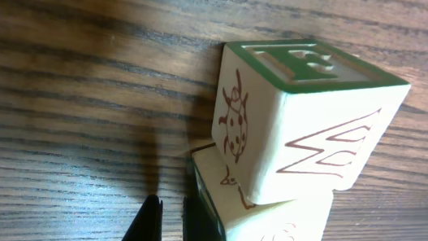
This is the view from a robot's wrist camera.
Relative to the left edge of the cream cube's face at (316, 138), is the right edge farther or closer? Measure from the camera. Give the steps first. Normal (right, down, forward): x=0.31, y=0.50, z=-0.81
Result: Farther
